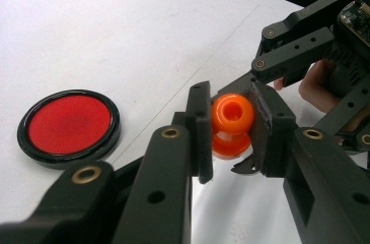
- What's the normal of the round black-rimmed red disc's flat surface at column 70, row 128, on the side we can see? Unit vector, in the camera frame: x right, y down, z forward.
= [0.08, -0.58, -0.81]
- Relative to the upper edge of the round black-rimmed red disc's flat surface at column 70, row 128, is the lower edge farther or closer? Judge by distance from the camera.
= closer
